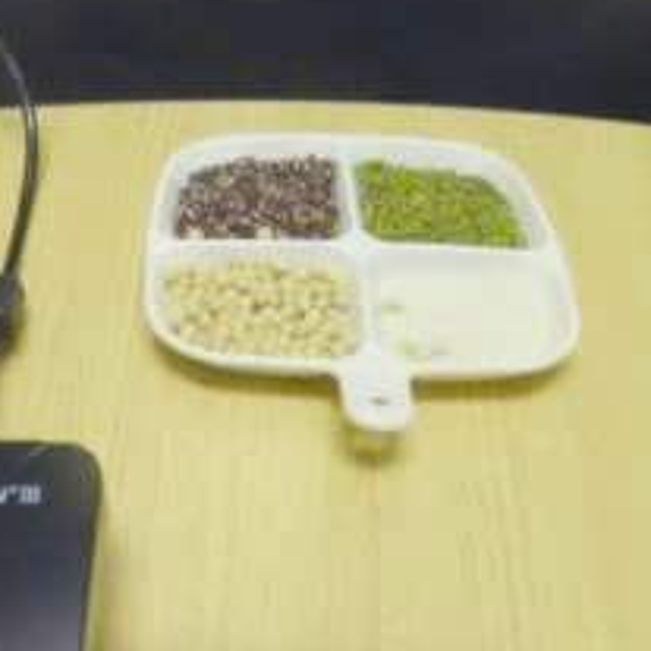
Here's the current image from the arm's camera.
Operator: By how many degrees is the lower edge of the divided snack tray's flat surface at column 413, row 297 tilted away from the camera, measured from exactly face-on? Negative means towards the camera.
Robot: -50
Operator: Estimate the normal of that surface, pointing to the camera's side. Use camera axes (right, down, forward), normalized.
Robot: [0.07, -0.74, -0.67]
